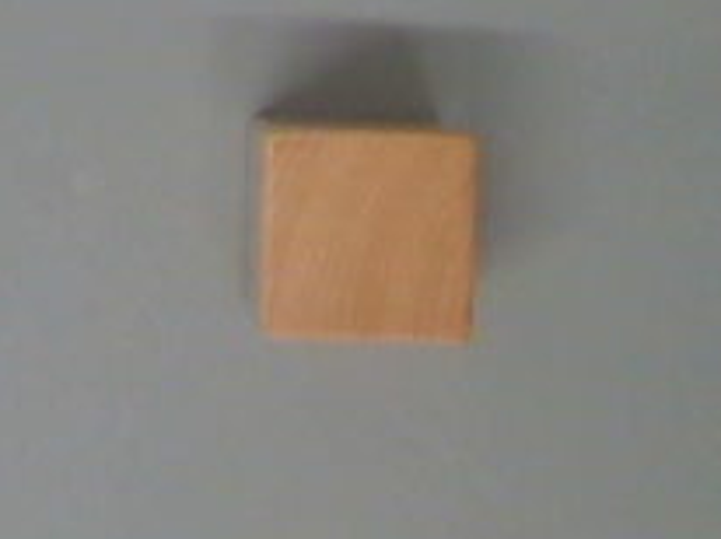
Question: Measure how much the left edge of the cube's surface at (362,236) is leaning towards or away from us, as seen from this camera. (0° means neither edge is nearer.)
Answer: 7 degrees towards us

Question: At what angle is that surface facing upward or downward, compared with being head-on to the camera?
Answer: 7 degrees downward

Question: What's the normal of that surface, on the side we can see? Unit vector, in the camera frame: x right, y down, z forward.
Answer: [0.12, 0.14, -0.98]

